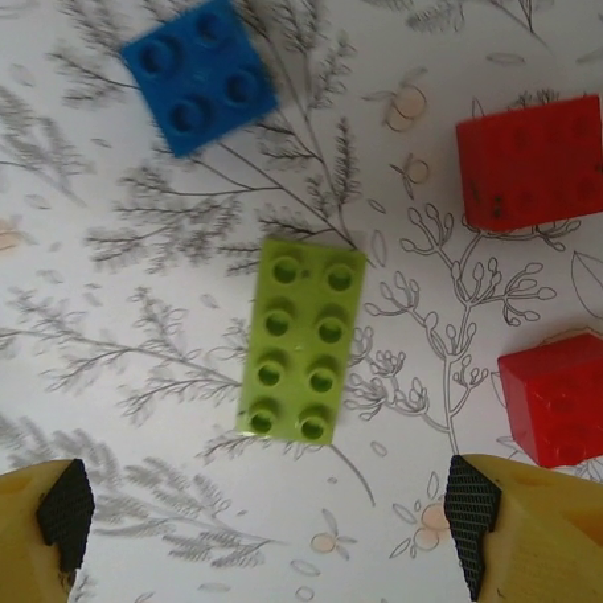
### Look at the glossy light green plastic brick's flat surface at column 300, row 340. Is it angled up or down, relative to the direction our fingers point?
Up

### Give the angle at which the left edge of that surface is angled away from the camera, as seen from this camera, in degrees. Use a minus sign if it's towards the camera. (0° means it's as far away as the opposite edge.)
-5

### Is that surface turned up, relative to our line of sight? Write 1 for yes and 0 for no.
0

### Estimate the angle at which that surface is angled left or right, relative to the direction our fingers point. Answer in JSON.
{"direction": "right", "degrees": 1}

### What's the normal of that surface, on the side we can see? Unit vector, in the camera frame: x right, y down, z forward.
x=0.09, y=0.26, z=-0.96

